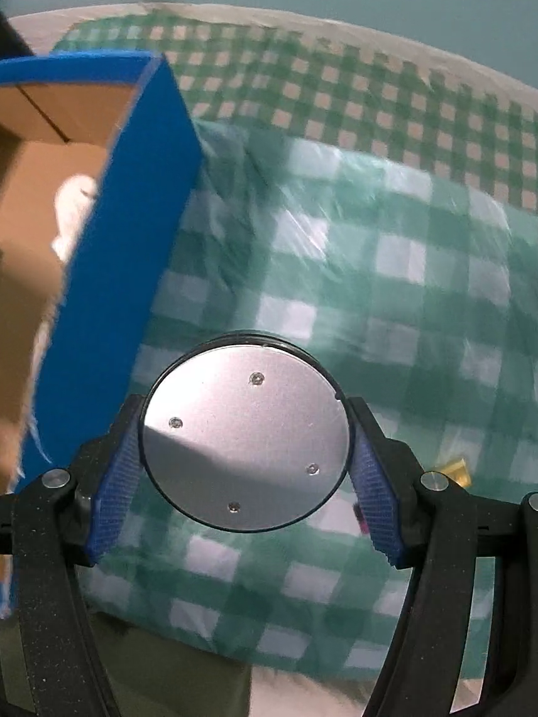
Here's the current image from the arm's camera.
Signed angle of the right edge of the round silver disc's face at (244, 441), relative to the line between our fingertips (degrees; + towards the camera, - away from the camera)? 3
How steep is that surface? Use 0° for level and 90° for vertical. 8 degrees
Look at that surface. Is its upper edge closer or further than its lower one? closer
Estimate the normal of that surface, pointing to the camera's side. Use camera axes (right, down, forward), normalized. x=0.02, y=0.11, z=-0.99
